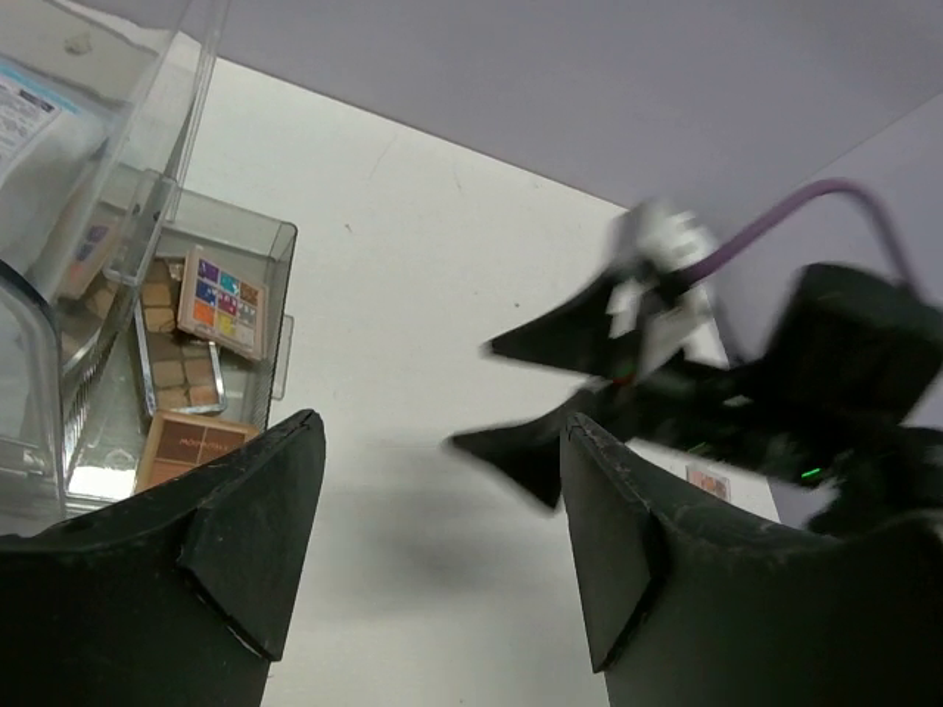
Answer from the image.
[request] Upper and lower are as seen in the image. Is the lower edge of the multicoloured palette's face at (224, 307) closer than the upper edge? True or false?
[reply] True
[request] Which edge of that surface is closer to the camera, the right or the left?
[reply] Left
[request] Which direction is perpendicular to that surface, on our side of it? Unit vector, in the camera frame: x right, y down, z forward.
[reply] x=0.85, y=-0.37, z=-0.37
